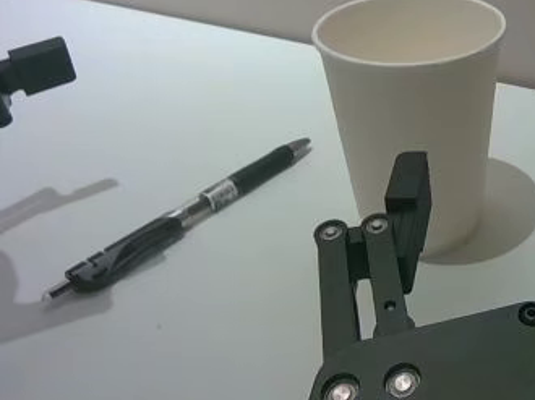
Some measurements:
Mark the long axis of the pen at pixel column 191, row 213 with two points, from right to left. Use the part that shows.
column 308, row 139 and column 46, row 303
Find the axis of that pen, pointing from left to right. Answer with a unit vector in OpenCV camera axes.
[0.73, -0.50, 0.47]
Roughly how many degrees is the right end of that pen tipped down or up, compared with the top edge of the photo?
up by 32 degrees
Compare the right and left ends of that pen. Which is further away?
the right end
